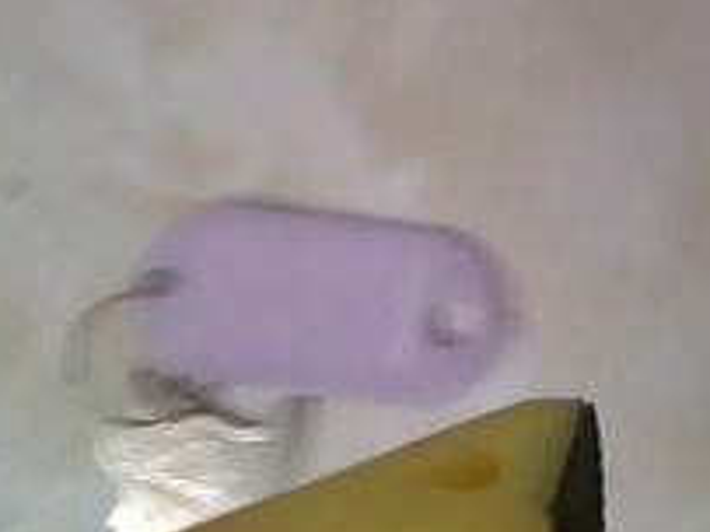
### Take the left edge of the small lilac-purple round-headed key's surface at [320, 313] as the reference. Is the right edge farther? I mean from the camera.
no

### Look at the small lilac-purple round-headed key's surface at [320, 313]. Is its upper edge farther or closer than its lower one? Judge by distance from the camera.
farther

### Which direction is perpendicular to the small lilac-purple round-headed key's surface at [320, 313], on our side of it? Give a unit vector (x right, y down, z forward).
x=-0.33, y=-0.17, z=-0.93

